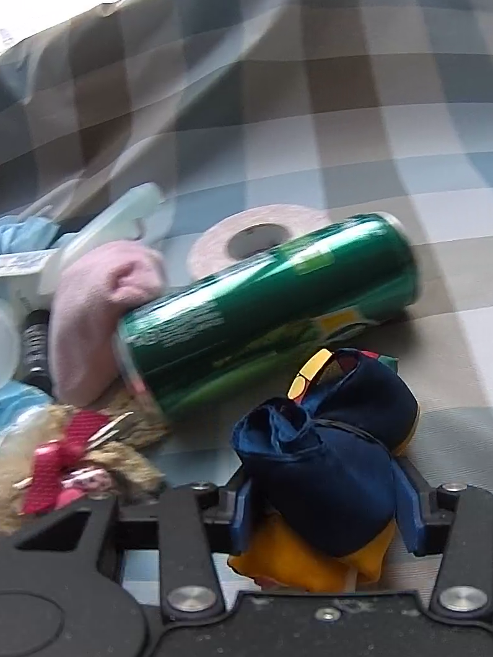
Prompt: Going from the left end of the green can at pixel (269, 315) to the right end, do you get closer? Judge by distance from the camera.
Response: no

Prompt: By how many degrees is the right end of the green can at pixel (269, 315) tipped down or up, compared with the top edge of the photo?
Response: up by 24 deg

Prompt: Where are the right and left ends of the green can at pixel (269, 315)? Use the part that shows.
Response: (414, 253) and (126, 381)

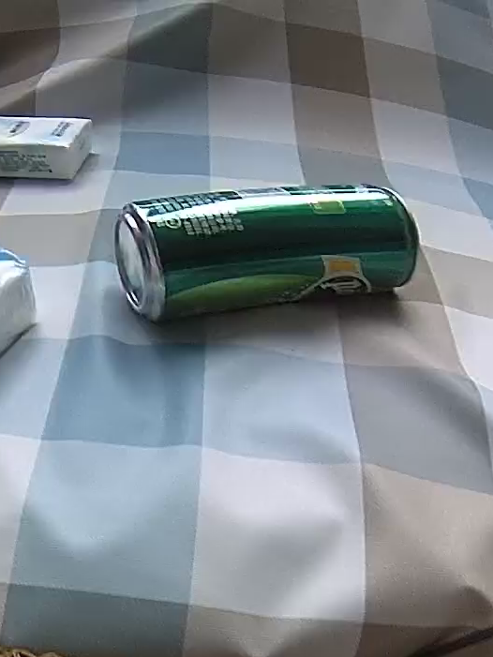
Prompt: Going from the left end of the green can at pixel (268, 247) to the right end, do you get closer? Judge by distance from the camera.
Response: no

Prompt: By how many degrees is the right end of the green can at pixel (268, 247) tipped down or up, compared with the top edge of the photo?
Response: up by 8 deg

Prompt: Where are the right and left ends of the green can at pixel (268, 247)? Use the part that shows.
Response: (417, 232) and (118, 274)

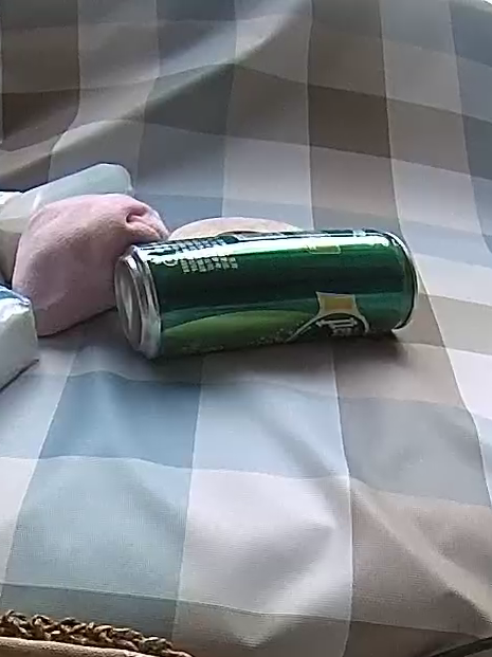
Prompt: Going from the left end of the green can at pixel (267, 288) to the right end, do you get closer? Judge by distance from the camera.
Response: no

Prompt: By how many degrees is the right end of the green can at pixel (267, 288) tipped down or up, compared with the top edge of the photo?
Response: up by 5 deg

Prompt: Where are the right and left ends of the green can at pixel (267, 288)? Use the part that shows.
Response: (417, 280) and (117, 307)

